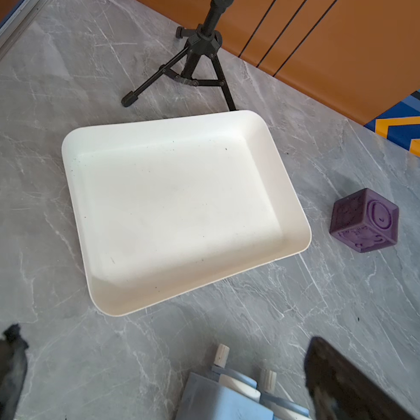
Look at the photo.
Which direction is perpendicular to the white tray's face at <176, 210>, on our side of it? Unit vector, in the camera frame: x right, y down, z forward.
[0.40, -0.31, -0.86]
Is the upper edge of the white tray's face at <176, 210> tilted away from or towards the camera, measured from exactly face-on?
away
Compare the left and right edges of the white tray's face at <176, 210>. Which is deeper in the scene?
right
